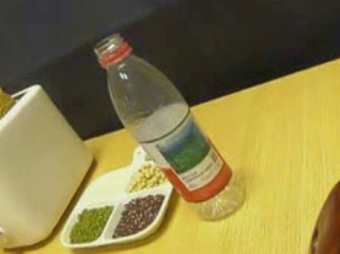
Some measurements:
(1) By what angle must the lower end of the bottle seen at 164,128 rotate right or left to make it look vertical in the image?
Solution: Turn it 34° left
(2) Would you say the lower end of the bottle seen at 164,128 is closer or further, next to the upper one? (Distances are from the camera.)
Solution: Further
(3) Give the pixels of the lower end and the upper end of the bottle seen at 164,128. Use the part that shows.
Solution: 228,215 and 107,37
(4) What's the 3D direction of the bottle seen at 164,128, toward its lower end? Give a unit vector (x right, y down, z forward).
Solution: [0.50, 0.83, 0.25]
